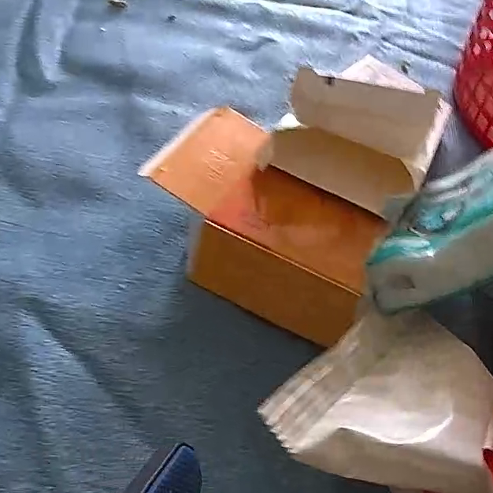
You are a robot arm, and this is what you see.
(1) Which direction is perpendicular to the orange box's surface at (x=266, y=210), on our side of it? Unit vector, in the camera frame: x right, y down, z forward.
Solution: (0.09, -0.57, -0.82)
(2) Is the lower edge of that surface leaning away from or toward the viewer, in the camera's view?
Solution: Toward the viewer
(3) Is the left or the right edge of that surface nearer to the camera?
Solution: The left edge
